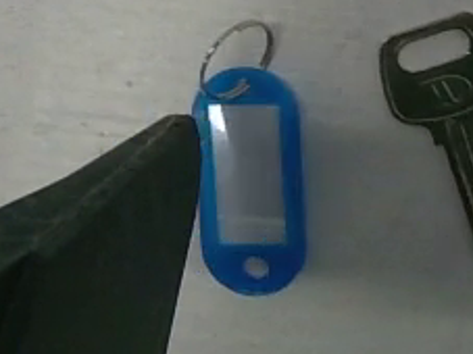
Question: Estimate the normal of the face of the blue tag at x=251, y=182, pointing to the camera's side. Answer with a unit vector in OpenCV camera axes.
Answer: [-0.20, 0.30, -0.93]

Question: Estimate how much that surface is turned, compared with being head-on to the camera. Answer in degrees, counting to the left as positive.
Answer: 11

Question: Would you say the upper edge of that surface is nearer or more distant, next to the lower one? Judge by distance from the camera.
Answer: Nearer

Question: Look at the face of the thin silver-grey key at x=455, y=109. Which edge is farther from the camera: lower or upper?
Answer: Lower

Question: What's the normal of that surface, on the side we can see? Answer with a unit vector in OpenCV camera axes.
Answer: [-0.18, 0.31, -0.93]

